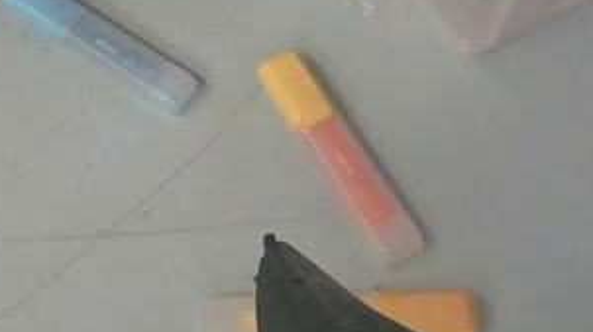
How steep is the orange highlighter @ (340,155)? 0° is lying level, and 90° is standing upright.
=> 3°
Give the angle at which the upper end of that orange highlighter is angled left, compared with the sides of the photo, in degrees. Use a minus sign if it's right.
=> 35
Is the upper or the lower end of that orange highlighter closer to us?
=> lower
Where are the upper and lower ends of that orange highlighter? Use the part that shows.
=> (270,58) and (411,256)
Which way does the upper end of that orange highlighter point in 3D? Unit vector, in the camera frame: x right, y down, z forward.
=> [-0.53, -0.80, 0.28]
